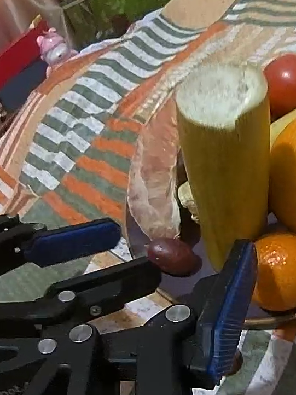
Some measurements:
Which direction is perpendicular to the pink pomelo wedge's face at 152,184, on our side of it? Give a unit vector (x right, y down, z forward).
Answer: x=-0.66, y=0.02, z=-0.75
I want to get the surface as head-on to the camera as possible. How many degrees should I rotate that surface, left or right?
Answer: Turn it right by 40°
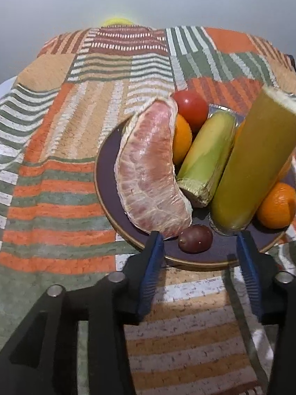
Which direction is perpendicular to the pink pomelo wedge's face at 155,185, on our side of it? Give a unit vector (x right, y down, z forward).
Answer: x=0.11, y=0.03, z=-0.99
